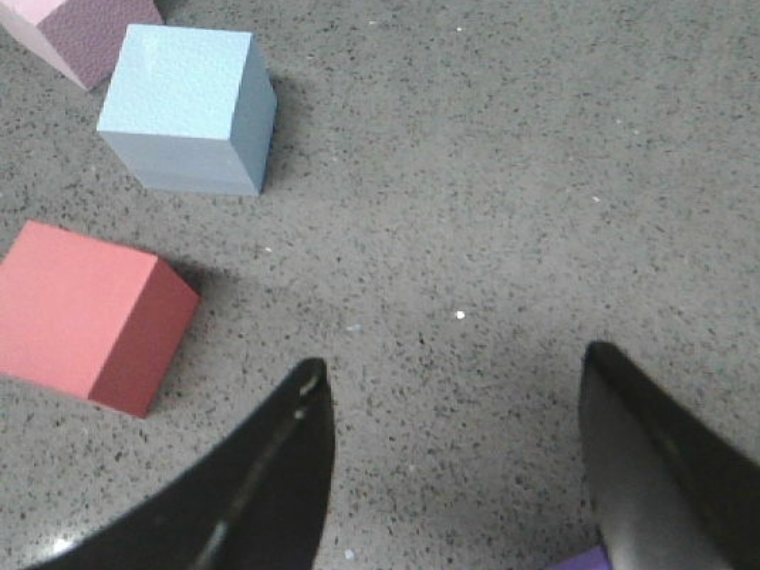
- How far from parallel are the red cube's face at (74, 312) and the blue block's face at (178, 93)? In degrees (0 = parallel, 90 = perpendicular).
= 0°
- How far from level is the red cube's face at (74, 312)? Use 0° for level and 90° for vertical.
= 0°
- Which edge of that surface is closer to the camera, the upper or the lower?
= lower
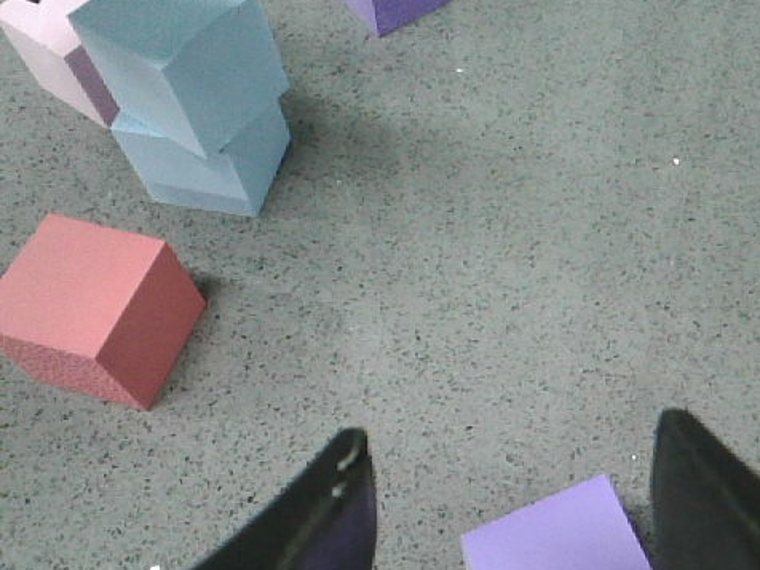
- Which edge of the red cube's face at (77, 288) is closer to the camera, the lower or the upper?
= lower
